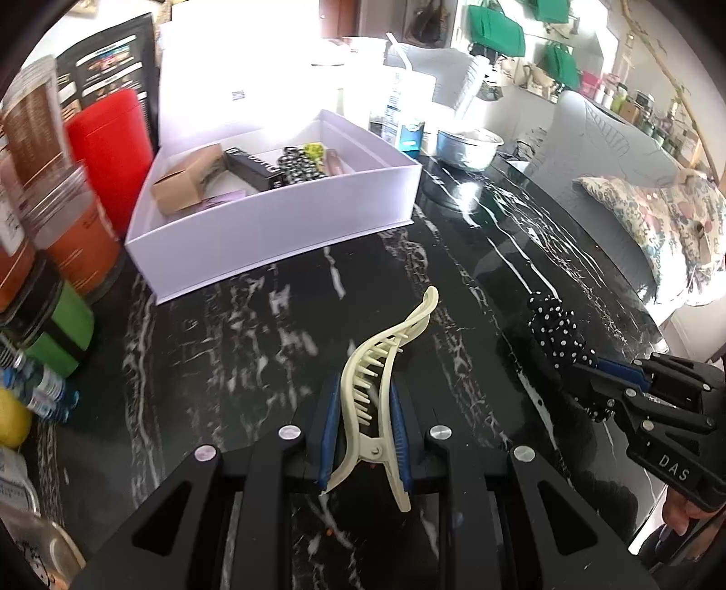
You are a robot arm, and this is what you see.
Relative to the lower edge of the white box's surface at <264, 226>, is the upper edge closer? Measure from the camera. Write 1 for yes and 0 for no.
1
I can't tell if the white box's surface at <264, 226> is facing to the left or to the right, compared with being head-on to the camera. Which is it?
Right
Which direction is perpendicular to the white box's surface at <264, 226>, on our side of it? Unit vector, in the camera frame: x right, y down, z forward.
(0.46, 0.70, -0.55)
